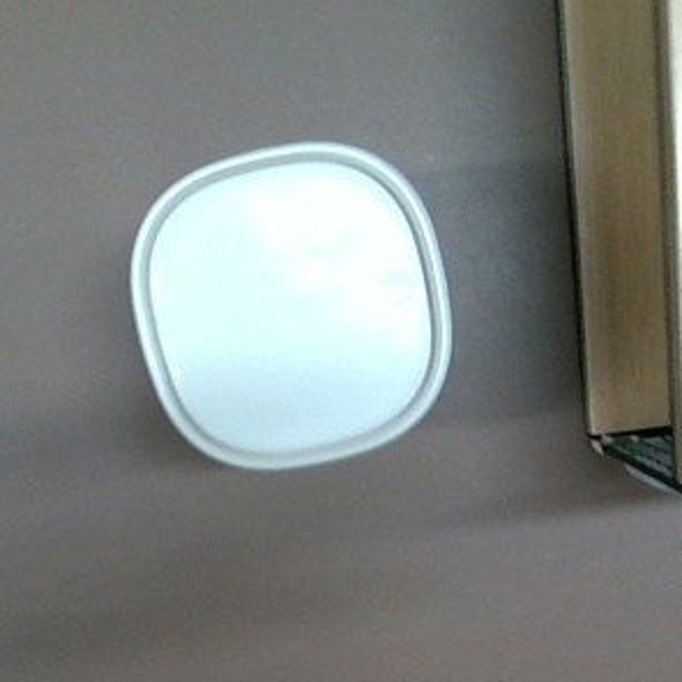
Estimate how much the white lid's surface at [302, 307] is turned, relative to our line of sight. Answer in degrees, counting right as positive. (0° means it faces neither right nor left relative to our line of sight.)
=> 0
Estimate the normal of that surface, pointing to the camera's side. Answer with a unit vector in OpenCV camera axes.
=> [0.04, 0.02, -1.00]
